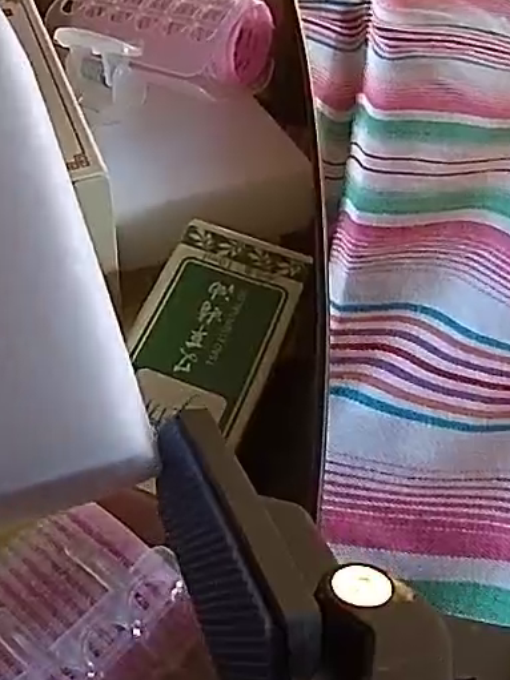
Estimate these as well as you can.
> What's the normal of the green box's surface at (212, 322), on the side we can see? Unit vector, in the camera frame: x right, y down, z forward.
[0.06, -0.56, -0.83]
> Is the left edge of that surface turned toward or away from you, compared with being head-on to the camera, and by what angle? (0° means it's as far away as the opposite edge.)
Toward me by 1 degree
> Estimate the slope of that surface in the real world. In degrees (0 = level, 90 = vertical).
6 degrees
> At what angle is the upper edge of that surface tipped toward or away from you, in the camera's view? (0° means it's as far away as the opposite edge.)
Away from me by 35 degrees
